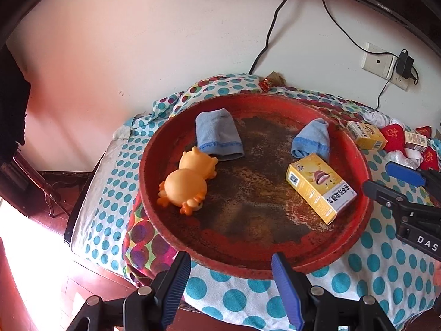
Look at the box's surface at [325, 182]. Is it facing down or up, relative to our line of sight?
Up
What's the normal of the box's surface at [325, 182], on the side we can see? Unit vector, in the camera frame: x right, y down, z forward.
[-0.09, -0.68, -0.72]
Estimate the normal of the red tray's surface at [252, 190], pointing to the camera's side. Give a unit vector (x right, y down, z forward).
[-0.08, -0.67, -0.74]
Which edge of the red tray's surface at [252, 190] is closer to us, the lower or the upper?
Lower
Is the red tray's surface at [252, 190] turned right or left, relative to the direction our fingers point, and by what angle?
4° left
